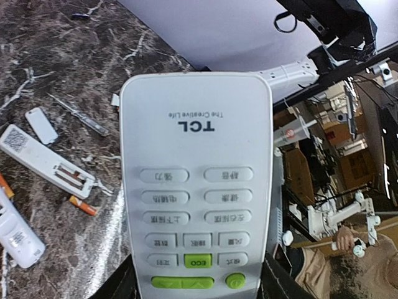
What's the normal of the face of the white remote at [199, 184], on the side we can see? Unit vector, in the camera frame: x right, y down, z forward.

(0.01, 0.09, -1.00)

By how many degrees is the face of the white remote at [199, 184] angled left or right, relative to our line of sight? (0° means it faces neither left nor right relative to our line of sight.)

1 degree right

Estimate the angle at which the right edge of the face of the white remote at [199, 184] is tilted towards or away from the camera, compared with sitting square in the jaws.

0 degrees

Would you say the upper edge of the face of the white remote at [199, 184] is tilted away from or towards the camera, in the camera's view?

towards

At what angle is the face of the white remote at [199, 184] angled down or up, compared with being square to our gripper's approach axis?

19 degrees up

